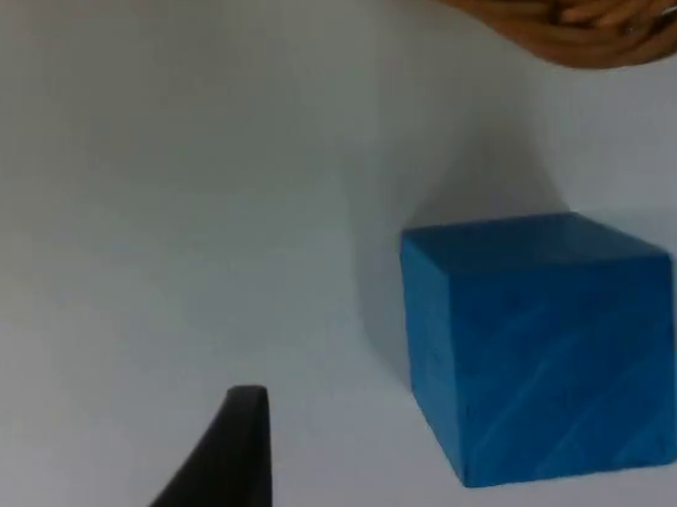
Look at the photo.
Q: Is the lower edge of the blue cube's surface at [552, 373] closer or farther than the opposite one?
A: Farther
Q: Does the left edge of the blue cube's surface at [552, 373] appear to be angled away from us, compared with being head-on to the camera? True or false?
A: False
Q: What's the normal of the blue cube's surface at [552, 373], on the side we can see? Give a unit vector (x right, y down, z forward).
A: (0.07, 0.22, -0.97)
